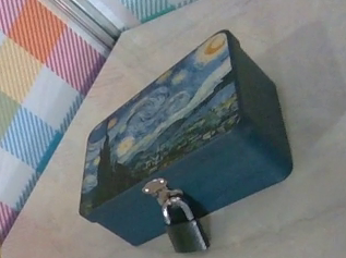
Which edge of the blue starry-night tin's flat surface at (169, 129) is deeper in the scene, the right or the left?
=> left
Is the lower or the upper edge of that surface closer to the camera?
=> lower
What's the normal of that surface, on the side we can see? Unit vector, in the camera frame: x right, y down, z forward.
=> (-0.64, -0.56, -0.53)
